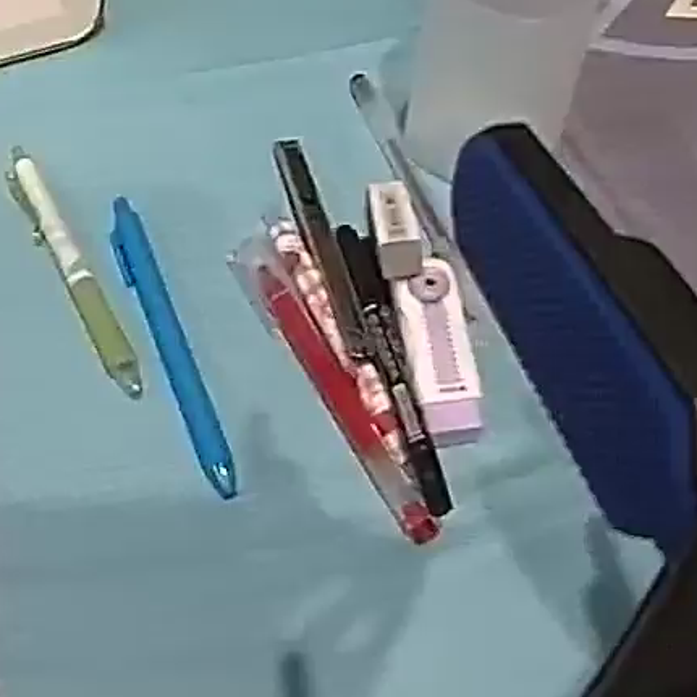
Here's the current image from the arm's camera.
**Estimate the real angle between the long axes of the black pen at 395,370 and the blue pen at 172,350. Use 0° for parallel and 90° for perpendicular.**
13 deg.

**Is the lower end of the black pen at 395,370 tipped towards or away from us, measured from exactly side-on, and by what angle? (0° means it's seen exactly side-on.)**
Towards by 34 deg.

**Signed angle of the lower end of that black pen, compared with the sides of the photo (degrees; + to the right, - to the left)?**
18

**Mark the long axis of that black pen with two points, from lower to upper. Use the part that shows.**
440,517 and 346,223

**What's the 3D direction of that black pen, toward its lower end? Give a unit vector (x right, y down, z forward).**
(0.24, 0.78, -0.57)

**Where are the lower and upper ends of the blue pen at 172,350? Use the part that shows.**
232,497 and 113,200

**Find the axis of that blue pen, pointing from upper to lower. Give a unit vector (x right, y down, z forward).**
(0.43, 0.78, -0.46)

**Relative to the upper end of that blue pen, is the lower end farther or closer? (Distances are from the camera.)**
Closer.

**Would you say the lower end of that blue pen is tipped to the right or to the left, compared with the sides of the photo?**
Right.

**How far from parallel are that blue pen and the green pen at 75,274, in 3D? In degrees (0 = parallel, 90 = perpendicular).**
8 deg.

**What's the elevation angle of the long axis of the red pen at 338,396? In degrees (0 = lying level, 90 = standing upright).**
0 deg.

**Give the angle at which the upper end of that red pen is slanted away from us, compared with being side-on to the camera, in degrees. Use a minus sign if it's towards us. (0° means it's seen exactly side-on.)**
26

